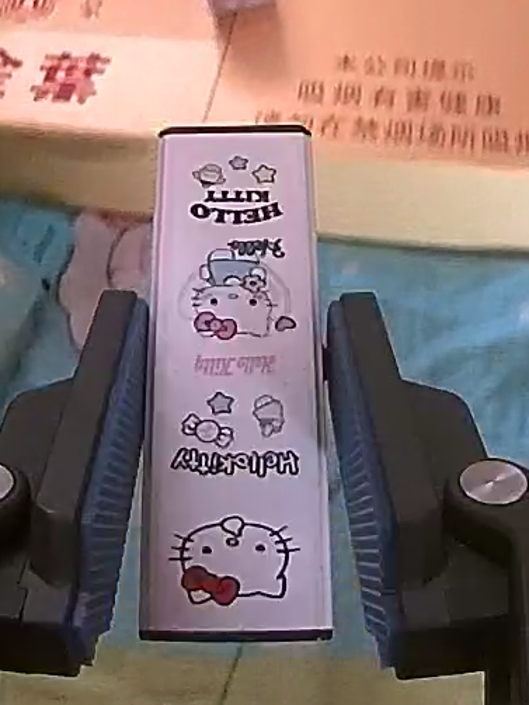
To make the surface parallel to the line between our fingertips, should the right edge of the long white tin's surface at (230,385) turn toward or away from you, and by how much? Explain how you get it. Normal (right, down, forward): [-0.03, -0.32, -0.95]
Line between the fingertips: [1.00, 0.00, 0.03]
Result: Turn it 3° away from me
